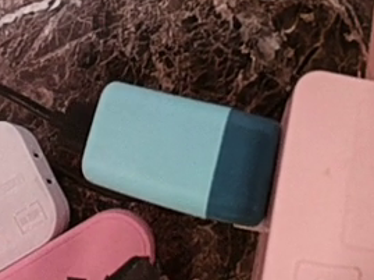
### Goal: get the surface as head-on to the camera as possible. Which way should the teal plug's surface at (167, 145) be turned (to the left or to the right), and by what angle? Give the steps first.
Normal (right, down, forward): (-0.17, -0.18, -0.97)
Result: turn it right by 12 deg

